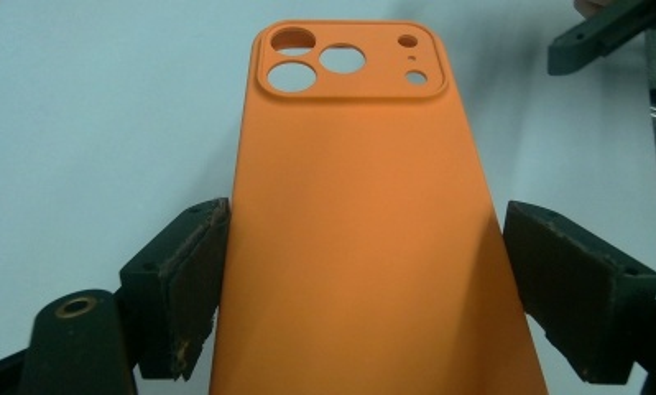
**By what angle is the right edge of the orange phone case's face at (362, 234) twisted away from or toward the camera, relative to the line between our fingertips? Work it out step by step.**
Normal (right, down, forward): [0.03, -0.48, -0.88]
Line between the fingertips: [1.00, 0.00, -0.02]
Result: Away by 3°

